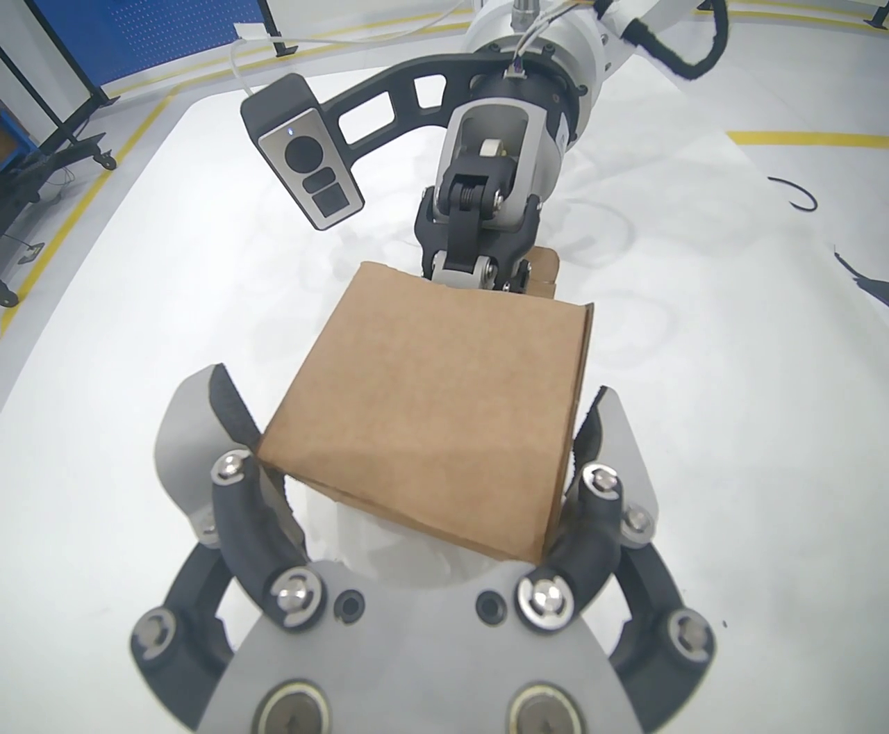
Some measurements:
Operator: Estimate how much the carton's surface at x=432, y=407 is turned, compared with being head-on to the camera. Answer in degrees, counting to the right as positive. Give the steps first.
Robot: Normal (right, down, forward): (-0.01, -0.46, -0.89)
Result: -2
